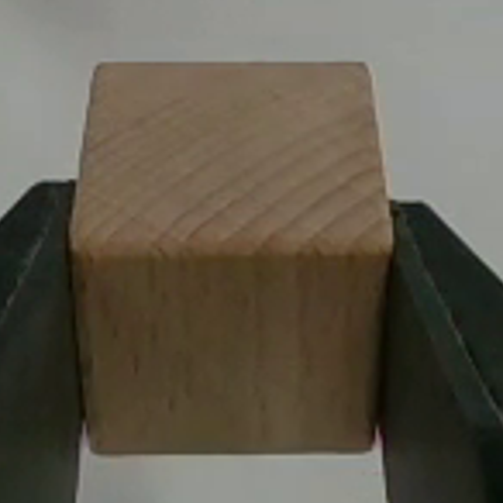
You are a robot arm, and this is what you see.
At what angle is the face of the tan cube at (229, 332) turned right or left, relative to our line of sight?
left by 1°
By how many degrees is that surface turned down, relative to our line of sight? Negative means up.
46
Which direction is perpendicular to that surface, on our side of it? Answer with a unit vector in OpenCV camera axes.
(-0.01, 0.68, -0.73)
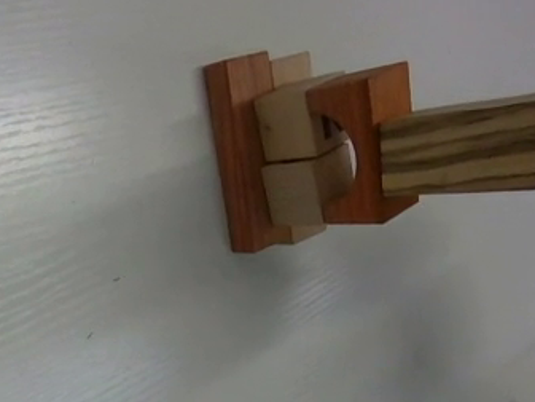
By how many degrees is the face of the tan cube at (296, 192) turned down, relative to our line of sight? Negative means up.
19
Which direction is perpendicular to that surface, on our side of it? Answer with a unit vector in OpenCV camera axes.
(-0.60, 0.28, -0.75)
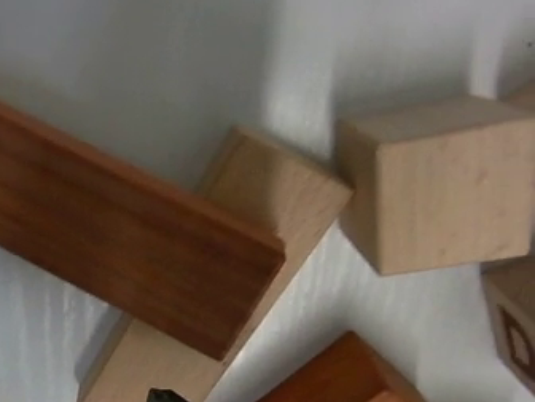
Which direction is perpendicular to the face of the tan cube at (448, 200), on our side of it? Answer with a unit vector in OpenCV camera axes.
(0.14, 0.23, -0.96)
